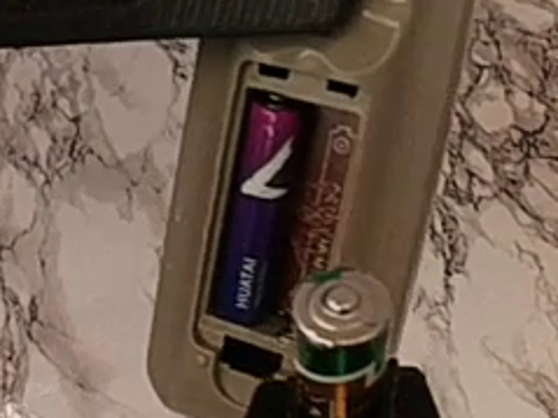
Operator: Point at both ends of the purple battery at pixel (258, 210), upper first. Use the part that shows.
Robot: (280, 98) and (236, 323)
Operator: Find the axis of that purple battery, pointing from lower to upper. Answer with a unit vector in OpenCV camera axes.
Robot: [0.19, -0.94, -0.27]
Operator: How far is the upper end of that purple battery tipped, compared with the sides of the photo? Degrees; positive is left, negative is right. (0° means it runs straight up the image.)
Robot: -11
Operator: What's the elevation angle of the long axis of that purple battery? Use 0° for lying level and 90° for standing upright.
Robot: 39°
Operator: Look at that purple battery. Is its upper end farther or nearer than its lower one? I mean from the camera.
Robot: Nearer
